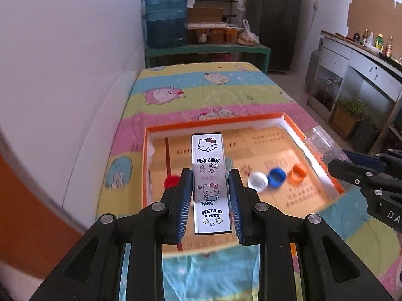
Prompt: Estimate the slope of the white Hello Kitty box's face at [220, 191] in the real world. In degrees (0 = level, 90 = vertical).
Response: 18°

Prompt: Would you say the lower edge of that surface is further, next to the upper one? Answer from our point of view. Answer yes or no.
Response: no

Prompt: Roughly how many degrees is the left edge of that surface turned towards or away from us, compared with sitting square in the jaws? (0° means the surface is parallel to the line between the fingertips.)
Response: towards by 6°

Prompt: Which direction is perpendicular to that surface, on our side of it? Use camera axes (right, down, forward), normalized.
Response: x=0.07, y=-0.44, z=-0.89

